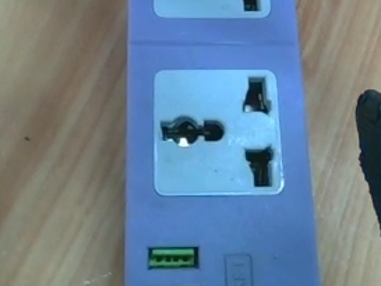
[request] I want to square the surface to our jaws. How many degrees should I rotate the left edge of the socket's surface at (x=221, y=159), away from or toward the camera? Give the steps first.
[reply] Normal (right, down, forward): [0.07, -0.18, -0.98]
Line between the fingertips: [1.00, 0.02, 0.02]
Result: turn it 3 deg away from the camera
